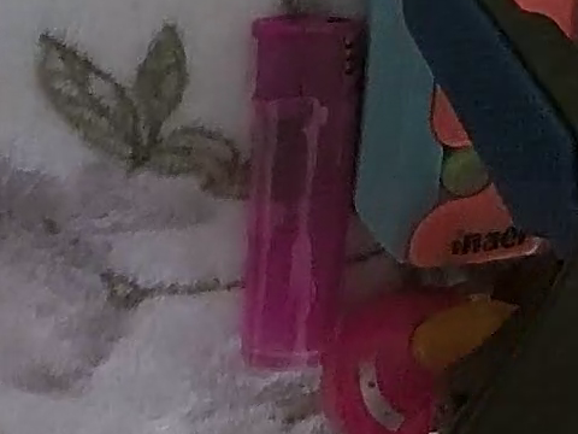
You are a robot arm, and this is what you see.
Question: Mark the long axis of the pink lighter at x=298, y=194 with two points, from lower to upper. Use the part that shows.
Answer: x=281, y=368 and x=305, y=15

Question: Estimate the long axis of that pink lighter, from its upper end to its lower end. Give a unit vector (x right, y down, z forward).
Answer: x=-0.03, y=0.89, z=0.45

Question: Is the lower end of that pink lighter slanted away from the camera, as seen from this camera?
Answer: Yep.

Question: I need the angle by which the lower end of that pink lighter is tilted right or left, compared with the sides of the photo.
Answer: Left by 4°.

